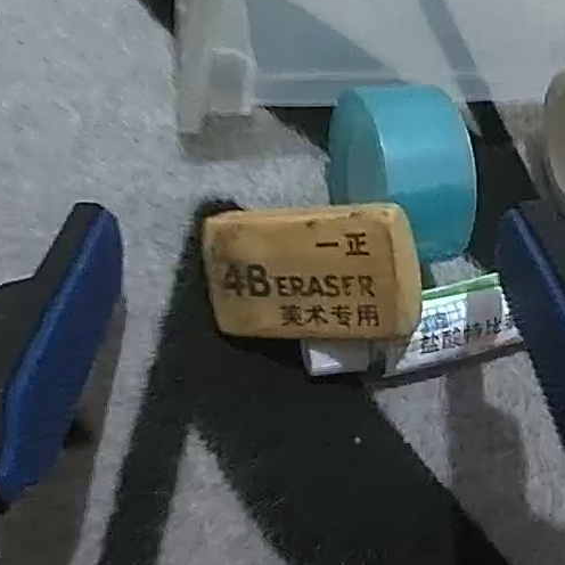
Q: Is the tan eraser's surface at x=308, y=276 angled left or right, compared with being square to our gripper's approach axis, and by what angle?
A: 28° left
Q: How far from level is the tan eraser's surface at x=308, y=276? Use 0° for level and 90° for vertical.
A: 56°
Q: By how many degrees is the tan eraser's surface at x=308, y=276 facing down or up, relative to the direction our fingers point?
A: 17° up
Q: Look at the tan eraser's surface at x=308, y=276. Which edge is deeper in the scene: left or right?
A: left
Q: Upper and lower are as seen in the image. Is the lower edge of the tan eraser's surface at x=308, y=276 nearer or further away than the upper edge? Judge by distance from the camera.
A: further away
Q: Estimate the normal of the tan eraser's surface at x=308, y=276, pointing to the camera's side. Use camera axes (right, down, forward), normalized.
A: x=-0.47, y=0.27, z=-0.84
